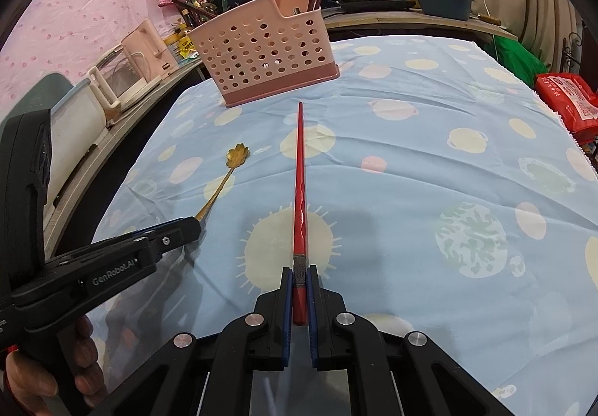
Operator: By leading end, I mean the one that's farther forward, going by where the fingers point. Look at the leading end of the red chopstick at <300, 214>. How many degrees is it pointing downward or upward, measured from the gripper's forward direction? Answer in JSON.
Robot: {"direction": "up", "degrees": 37}
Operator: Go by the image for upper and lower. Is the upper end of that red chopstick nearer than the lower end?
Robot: No.
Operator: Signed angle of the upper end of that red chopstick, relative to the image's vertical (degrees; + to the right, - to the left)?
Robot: 0
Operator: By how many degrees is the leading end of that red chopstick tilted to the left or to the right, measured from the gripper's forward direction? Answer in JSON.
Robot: {"direction": "none", "degrees": 0}
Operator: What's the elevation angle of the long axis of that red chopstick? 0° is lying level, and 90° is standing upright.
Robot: 3°.
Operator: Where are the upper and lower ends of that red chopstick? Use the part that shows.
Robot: <300, 102> and <300, 325>
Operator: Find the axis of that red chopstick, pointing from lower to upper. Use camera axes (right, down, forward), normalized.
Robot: x=0.01, y=-0.76, z=0.65
